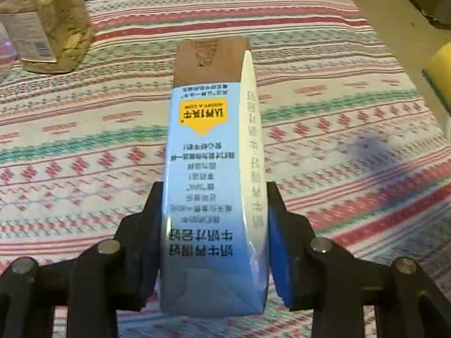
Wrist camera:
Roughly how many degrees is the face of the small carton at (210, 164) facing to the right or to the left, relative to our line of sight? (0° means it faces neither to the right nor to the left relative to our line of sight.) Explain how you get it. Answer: Normal (right, down, forward): (-0.07, -0.31, -0.95)
Result: to the left by 7°
